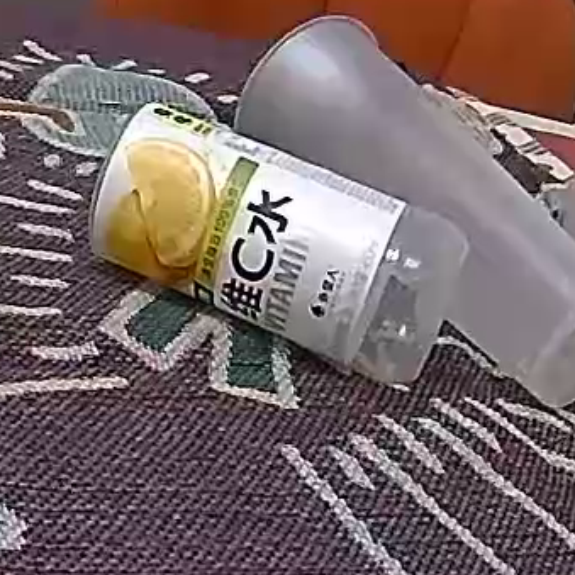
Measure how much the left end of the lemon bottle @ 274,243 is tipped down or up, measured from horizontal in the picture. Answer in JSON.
{"direction": "up", "degrees": 28}
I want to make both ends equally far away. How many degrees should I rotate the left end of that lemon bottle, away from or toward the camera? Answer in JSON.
{"turn": "toward", "degrees": 7}
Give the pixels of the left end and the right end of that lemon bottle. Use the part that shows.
107,157 and 438,334
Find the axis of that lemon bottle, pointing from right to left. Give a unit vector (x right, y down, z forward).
[-0.88, -0.46, 0.09]
